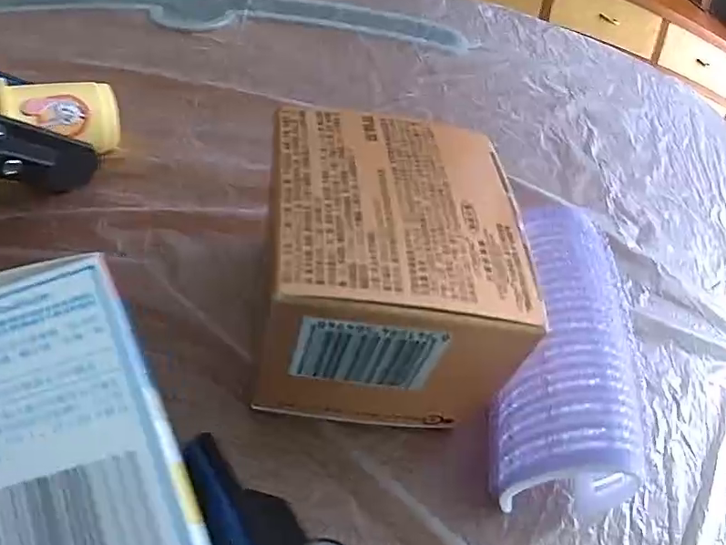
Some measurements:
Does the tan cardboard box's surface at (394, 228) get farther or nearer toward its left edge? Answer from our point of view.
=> Nearer
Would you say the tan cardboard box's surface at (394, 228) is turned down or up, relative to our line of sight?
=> Up
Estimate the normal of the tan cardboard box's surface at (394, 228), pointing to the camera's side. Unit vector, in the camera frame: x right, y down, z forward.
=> (0.21, -0.62, -0.76)
